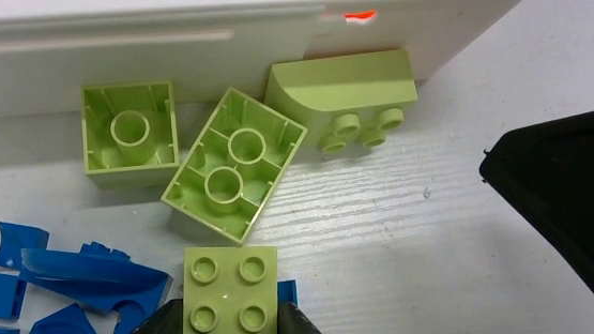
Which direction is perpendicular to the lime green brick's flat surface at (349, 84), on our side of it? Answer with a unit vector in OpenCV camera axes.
x=0.17, y=-0.28, z=-0.94

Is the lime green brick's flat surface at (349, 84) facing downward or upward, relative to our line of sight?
up

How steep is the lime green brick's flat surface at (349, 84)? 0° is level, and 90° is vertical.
3°

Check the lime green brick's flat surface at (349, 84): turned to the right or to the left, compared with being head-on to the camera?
right

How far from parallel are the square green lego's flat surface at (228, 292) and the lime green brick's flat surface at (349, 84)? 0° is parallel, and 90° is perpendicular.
5°

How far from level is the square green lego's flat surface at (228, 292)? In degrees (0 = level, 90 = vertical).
6°

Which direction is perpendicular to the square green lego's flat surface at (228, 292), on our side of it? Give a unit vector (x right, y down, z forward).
x=0.09, y=-0.26, z=-0.96

